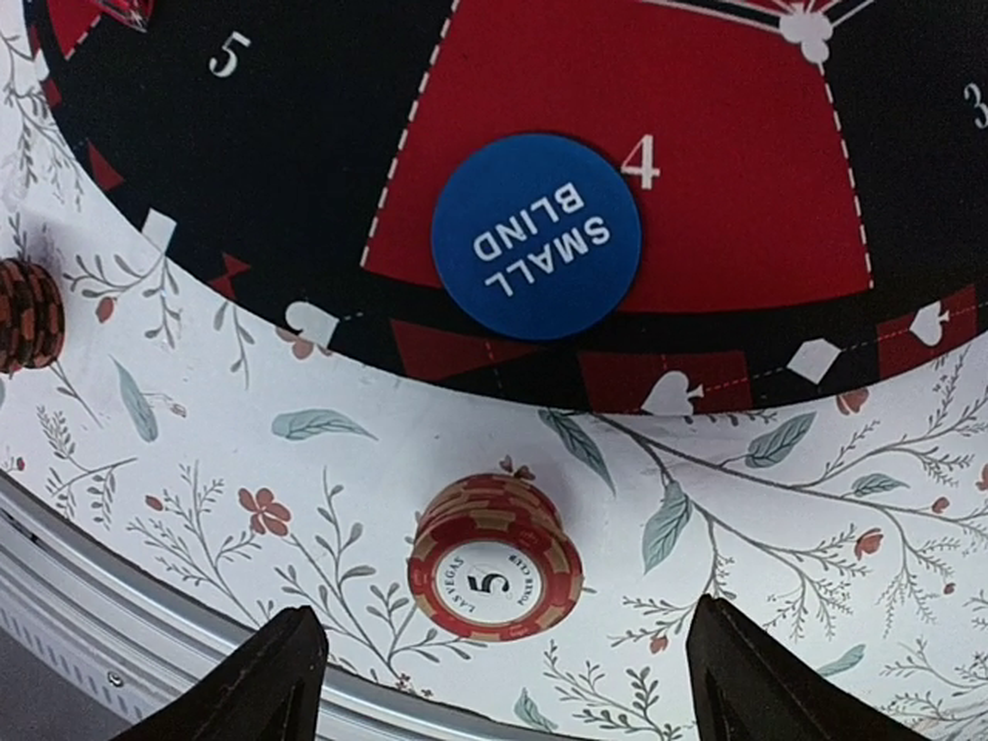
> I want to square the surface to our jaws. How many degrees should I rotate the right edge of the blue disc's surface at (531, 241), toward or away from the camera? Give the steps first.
Normal (right, down, forward): (-0.10, 0.25, -0.96)
Line between the fingertips: (1.00, -0.02, -0.01)
Result: turn it 6 deg away from the camera
